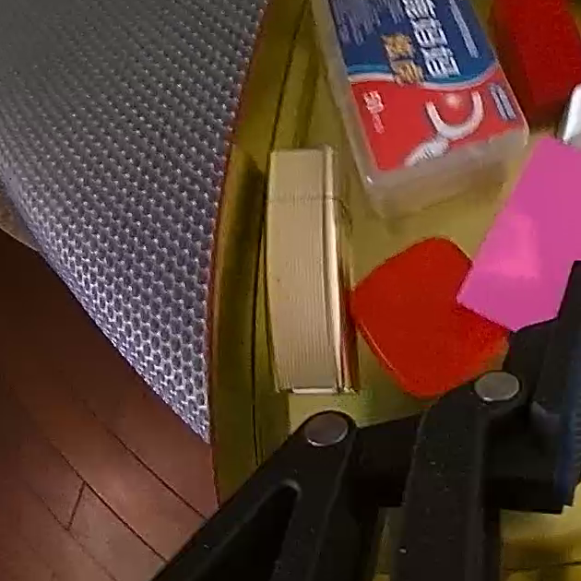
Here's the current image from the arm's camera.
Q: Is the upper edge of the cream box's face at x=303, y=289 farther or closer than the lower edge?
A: farther
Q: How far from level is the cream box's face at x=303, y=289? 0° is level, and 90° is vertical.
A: 1 degree
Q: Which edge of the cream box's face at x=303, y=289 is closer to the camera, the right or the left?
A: right
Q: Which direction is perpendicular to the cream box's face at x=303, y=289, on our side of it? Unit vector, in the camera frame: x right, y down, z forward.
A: [-0.28, -0.17, -0.95]
